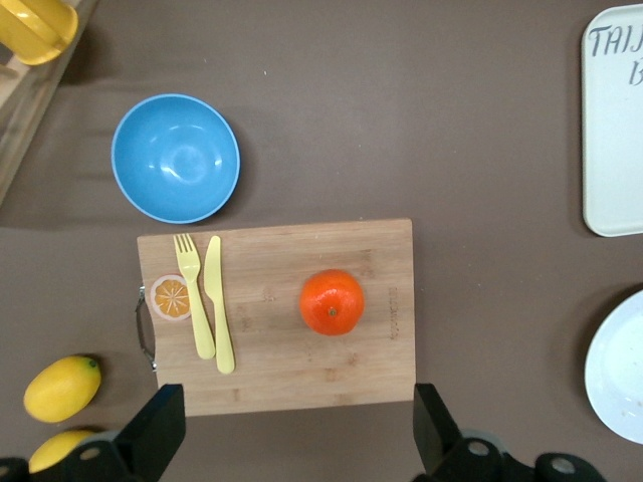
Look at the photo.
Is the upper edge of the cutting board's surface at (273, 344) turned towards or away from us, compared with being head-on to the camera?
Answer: Towards us.
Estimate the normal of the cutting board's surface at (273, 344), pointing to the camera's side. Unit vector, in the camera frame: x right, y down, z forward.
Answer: x=0.02, y=0.15, z=-0.99
